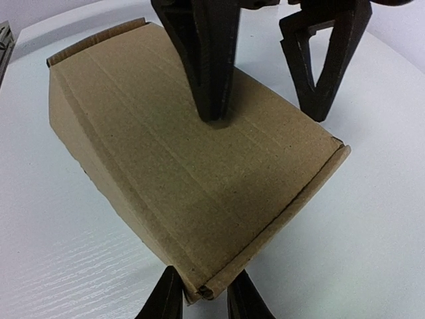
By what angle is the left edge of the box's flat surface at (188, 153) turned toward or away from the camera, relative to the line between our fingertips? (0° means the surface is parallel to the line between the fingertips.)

3 degrees toward the camera

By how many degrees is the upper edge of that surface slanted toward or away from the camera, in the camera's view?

34 degrees away from the camera

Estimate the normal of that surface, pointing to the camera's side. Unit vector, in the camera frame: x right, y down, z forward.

[0.07, -0.53, -0.84]

